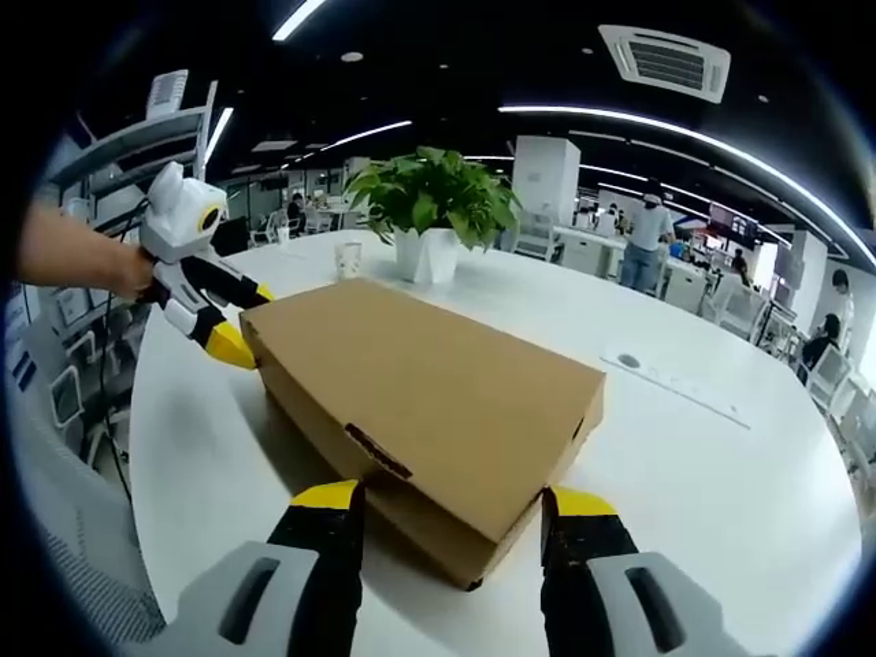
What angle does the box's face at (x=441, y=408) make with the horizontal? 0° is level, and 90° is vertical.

3°.

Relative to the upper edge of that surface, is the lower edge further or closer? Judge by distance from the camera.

Closer.

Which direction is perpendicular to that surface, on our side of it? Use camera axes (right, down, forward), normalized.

(0.01, -0.88, -0.47)

